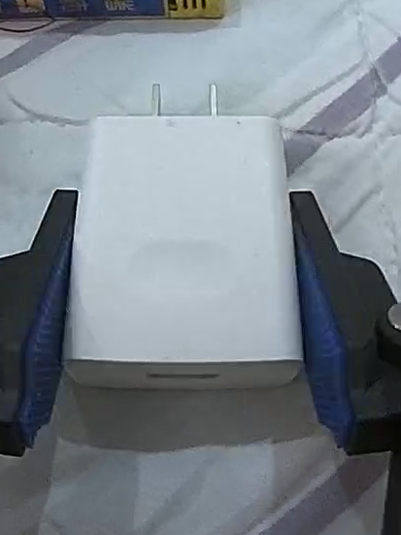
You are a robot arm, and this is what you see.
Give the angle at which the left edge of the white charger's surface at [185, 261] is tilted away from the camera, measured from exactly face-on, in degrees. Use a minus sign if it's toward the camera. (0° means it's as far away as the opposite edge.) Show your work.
Normal (right, down, forward): (0.01, -0.36, -0.93)
Result: 1
